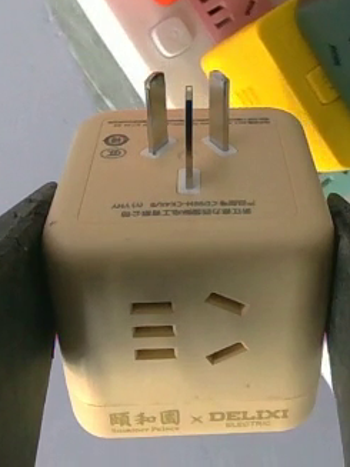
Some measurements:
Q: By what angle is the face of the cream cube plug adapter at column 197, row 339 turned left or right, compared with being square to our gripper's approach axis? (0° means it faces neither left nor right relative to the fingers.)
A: 2° right
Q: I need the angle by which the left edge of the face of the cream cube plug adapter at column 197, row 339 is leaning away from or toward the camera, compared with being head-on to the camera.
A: 0°
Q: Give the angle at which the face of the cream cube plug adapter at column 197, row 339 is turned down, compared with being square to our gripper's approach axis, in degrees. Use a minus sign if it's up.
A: -23
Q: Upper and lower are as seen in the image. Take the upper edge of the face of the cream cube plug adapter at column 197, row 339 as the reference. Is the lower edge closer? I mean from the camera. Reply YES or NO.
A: NO
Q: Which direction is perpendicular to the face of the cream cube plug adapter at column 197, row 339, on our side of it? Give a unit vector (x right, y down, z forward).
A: (-0.04, 0.60, -0.80)
